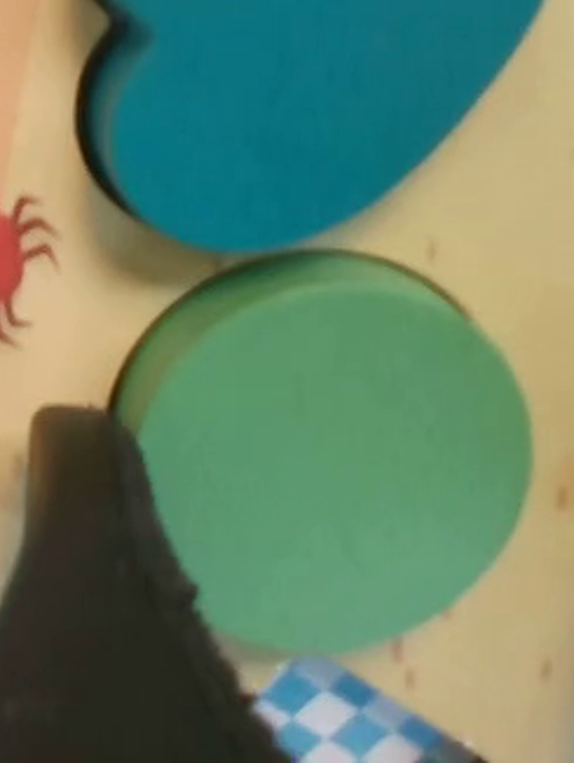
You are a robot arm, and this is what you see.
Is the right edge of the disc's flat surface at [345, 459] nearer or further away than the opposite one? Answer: Further away
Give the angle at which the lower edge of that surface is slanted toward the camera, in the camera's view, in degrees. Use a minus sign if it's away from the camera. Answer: -26
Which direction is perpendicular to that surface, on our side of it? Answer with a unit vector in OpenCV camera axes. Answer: [0.26, 0.37, -0.89]
